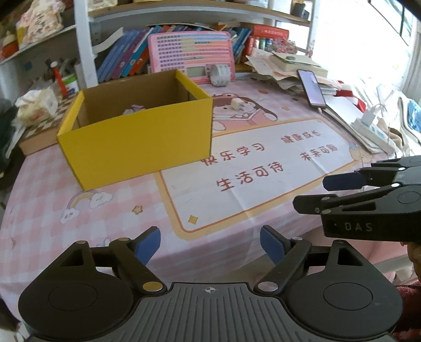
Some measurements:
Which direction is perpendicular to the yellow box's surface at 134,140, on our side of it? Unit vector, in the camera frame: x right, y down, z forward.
(0.39, 0.66, -0.65)

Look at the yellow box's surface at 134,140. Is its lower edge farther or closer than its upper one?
Farther.

